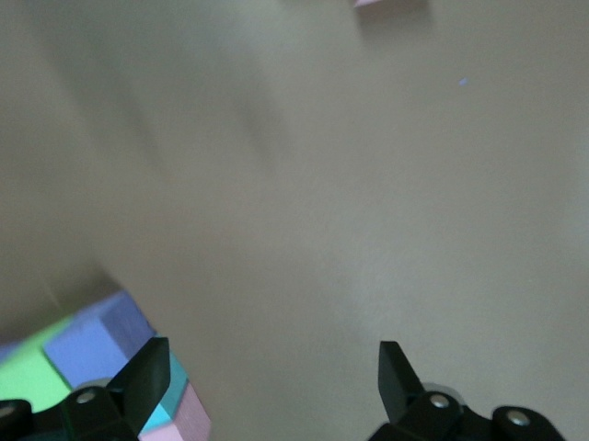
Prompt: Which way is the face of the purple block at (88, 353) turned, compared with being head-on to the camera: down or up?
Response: down

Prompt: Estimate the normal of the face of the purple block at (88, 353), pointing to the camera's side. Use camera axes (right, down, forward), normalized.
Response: (0.03, 0.23, -0.97)

